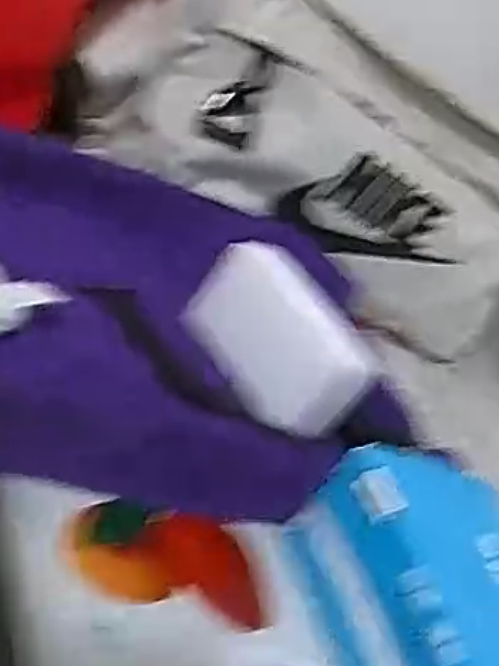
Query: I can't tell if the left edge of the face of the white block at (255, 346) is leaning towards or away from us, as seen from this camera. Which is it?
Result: away
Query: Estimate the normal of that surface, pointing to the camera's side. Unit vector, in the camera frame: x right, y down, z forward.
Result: (-0.59, -0.07, -0.80)
